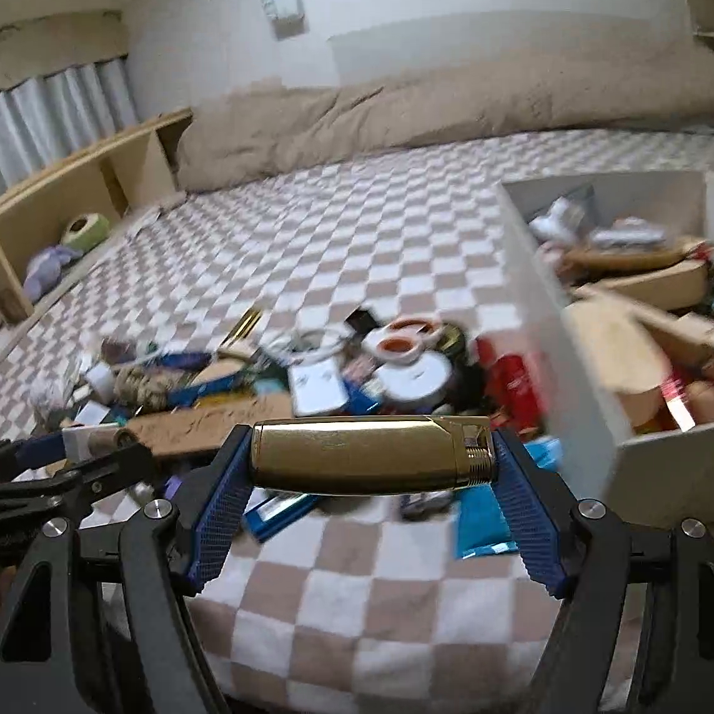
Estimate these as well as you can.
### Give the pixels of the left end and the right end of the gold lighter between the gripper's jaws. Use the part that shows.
(251, 453) and (494, 451)

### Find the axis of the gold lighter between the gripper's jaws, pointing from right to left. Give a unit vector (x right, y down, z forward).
[-1.00, 0.01, 0.04]

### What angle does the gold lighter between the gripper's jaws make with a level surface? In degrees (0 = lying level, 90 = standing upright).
14 degrees

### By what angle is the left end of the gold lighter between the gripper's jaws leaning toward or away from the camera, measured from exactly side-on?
0 degrees

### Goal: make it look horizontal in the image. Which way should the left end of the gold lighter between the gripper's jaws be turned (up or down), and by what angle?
Turn it up by 1 degree

